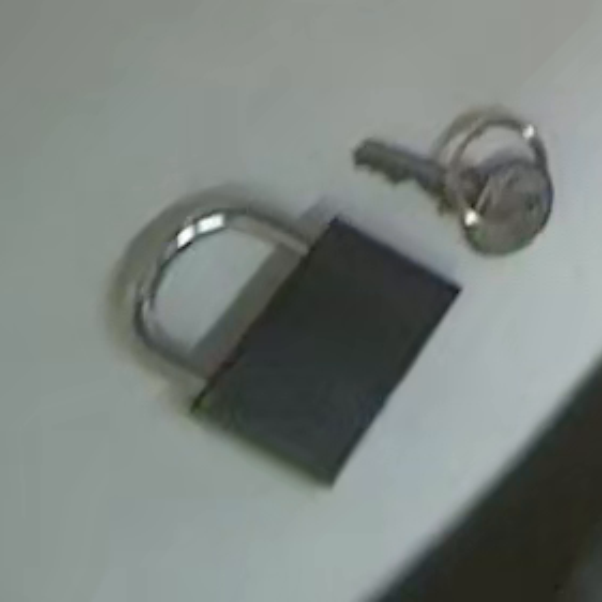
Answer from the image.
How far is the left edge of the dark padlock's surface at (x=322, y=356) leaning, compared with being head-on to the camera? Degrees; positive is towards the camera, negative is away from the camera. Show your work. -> Normal (right, down, forward): x=0.05, y=-0.21, z=-0.98
Result: 3
